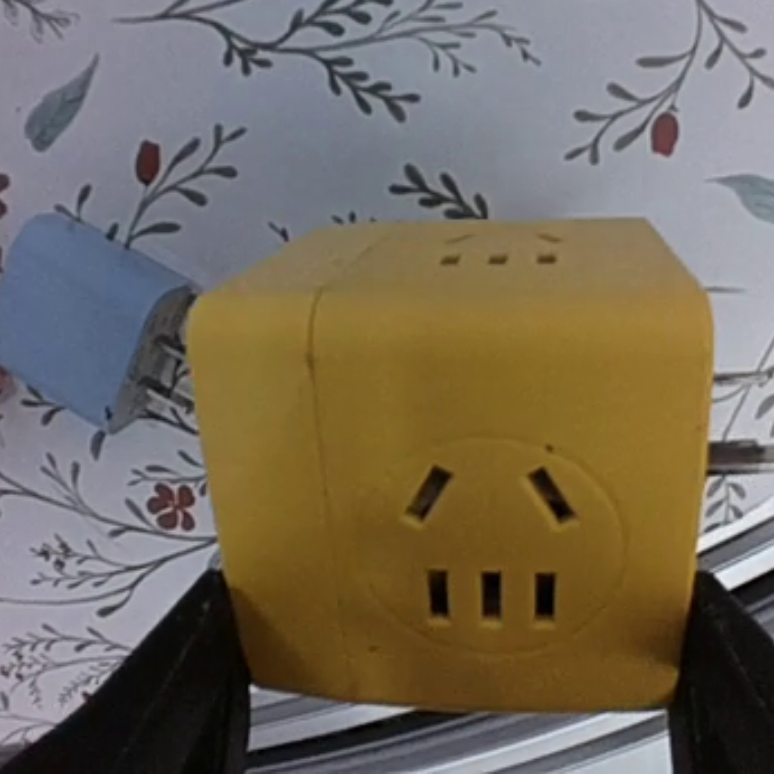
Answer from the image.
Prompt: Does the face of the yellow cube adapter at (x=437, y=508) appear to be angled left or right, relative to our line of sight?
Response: Left

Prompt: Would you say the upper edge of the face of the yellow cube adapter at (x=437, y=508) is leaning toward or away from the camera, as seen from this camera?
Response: Toward

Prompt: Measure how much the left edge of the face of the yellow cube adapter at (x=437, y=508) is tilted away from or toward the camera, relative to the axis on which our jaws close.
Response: Away by 6 degrees

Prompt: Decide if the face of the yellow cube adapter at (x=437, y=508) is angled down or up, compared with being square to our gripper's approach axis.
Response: Up

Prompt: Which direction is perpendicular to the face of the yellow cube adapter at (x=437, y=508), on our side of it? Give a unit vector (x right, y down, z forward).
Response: x=-0.19, y=0.34, z=-0.92

